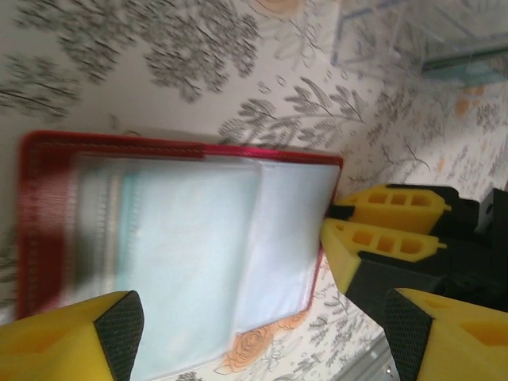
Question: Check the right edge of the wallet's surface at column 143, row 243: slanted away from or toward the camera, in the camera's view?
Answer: Away from the camera.

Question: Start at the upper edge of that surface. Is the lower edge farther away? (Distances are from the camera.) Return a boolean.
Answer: True

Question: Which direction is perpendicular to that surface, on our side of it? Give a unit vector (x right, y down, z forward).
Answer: x=0.56, y=0.30, z=-0.78

